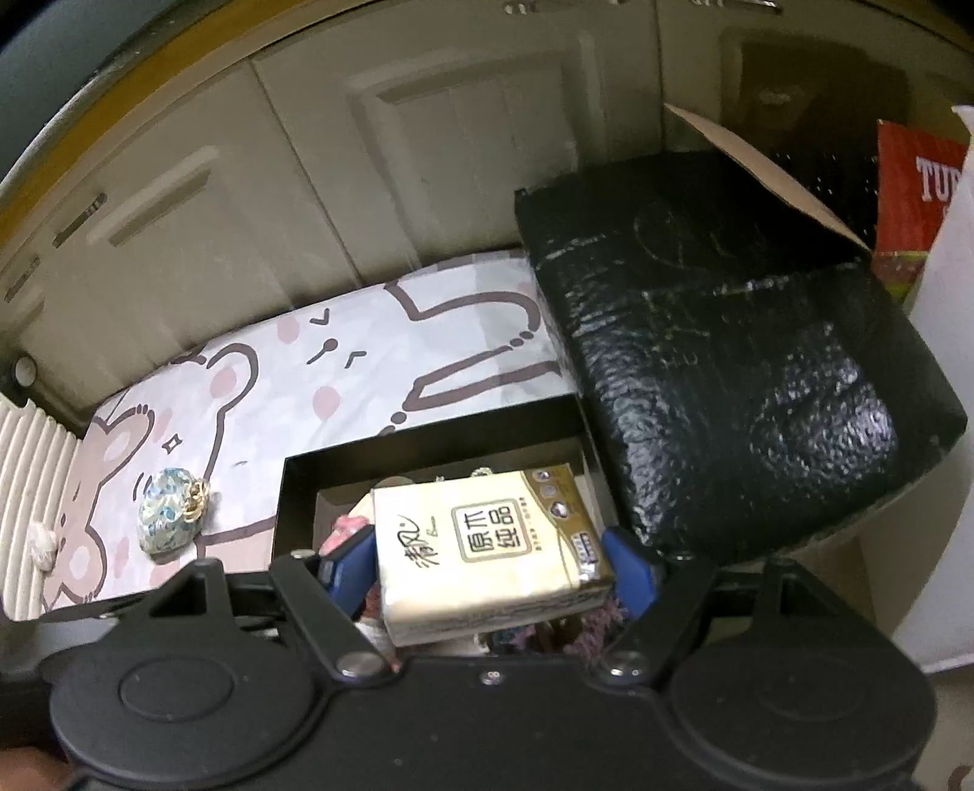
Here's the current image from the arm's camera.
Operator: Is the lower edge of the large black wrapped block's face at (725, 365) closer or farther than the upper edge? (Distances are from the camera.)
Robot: closer
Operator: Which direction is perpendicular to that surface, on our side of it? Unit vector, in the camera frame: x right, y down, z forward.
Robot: [-0.31, -0.52, -0.80]
